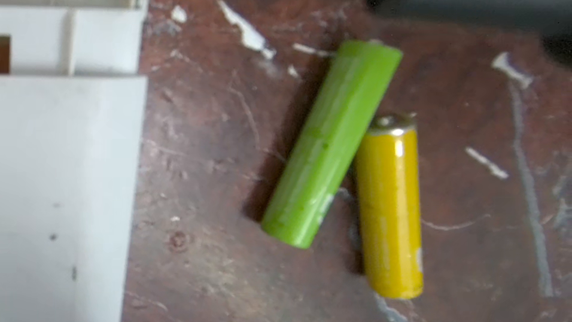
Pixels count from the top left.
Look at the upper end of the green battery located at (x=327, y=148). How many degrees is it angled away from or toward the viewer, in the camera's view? 1° toward.
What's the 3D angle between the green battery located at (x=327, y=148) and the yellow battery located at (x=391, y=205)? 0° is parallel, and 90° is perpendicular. 36°.
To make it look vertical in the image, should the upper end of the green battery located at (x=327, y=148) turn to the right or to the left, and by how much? Turn it 27° left.
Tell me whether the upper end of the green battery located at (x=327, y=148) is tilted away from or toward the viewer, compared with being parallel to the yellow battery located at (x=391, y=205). Away.
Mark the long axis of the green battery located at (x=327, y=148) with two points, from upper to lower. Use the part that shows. (x=381, y=44) and (x=279, y=240)
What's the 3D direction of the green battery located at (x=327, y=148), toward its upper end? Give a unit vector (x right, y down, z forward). x=0.40, y=-0.91, z=-0.06
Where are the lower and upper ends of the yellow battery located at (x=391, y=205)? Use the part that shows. (x=396, y=298) and (x=386, y=115)
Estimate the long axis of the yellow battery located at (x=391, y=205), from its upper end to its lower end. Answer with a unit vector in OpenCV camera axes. x=0.10, y=0.90, z=0.43
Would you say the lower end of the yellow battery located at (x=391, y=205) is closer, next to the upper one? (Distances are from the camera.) No.
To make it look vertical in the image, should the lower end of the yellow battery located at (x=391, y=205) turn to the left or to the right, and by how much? Turn it 3° left.
